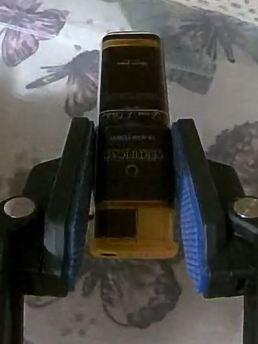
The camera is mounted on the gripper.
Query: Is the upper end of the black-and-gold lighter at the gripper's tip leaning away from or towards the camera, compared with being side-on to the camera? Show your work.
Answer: Ends: upper <131, 32>; lower <134, 258>
Axis, lower to upper (right, down, forward): [-0.01, -0.93, 0.38]
Result: away from the camera
